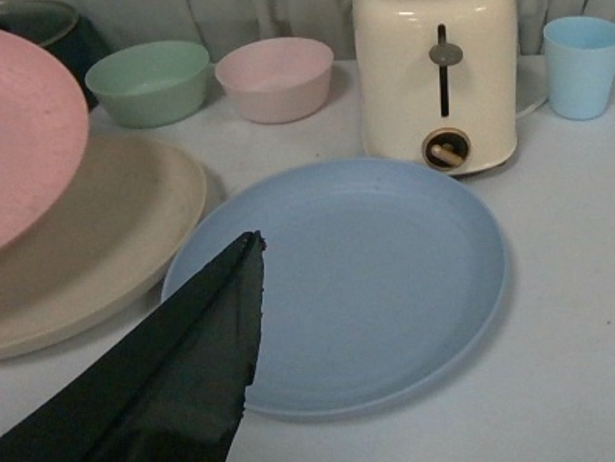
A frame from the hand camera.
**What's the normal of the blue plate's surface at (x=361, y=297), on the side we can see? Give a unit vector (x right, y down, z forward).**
(-0.16, -0.74, -0.66)

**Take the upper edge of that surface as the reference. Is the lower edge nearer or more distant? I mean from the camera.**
nearer

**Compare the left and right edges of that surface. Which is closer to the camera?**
right

